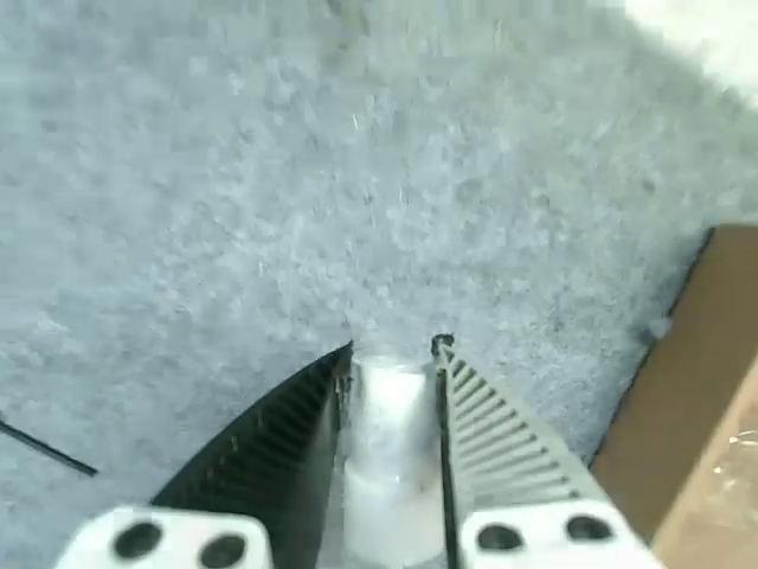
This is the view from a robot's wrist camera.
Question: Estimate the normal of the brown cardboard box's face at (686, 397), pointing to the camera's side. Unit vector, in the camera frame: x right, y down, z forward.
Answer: [-0.94, -0.34, -0.09]

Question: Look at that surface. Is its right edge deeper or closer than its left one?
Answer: closer

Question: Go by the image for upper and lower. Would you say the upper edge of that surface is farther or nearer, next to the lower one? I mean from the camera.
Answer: farther

